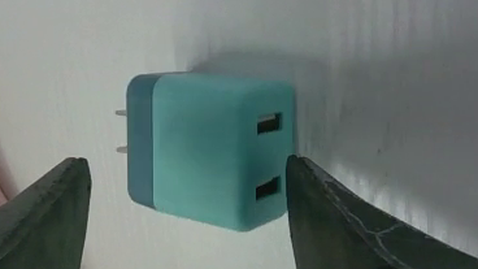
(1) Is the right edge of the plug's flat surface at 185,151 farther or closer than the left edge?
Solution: closer
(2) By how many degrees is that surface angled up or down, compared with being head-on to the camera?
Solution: down by 10°
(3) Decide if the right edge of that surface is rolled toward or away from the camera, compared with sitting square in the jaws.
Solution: toward
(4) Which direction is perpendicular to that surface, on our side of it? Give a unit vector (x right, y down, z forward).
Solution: [-0.56, 0.11, -0.82]
